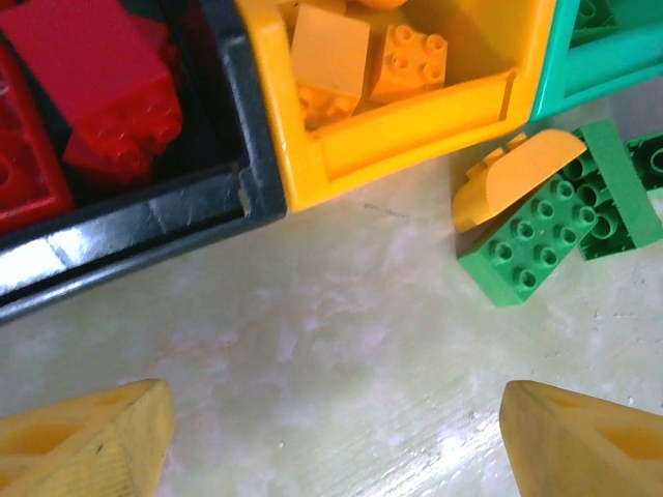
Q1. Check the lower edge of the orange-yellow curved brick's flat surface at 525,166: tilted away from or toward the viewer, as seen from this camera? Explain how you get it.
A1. Normal (right, down, forward): x=0.18, y=-0.21, z=-0.96
Result: toward

